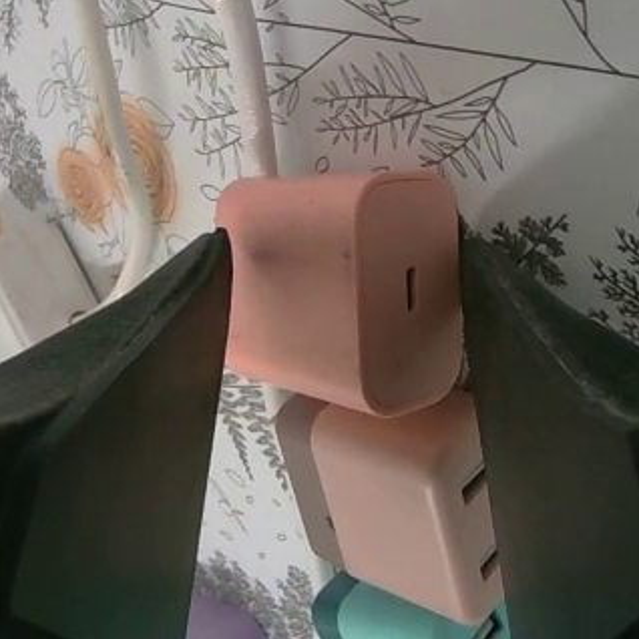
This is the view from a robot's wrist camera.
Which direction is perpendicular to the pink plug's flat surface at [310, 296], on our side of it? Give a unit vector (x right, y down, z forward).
x=-0.74, y=0.25, z=-0.63
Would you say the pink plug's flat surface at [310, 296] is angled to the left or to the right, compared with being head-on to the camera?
Left.
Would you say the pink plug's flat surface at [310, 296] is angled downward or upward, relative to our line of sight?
Down.
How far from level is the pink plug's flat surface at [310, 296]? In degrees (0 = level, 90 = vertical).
13 degrees.
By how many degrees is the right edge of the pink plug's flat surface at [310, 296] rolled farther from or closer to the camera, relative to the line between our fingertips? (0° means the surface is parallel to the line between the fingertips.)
Closer by 45 degrees.
